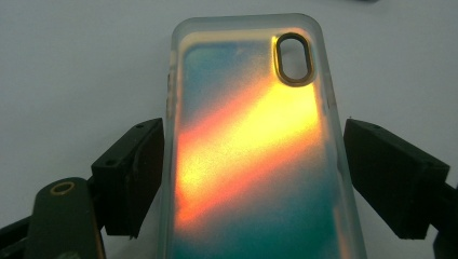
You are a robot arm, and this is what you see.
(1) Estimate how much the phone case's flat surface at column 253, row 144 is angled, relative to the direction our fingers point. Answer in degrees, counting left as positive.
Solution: 1
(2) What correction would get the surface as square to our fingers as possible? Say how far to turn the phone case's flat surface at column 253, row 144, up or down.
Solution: turn it 36° down
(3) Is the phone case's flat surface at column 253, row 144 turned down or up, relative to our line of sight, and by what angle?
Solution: 15° up
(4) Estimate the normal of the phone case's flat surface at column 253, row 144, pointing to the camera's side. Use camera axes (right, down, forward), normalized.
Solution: x=-0.02, y=-0.32, z=-0.95
